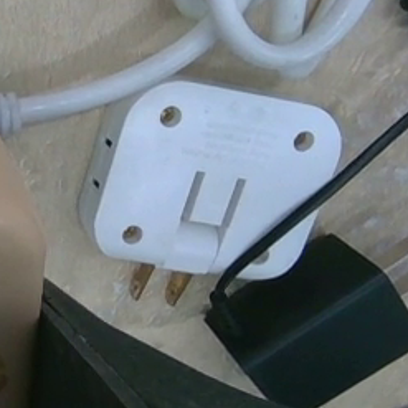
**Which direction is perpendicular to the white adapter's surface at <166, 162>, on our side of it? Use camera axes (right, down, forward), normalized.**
x=0.39, y=0.39, z=-0.83

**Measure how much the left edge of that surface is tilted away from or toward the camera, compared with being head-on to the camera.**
toward the camera by 22 deg

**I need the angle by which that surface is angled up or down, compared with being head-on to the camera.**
down by 21 deg

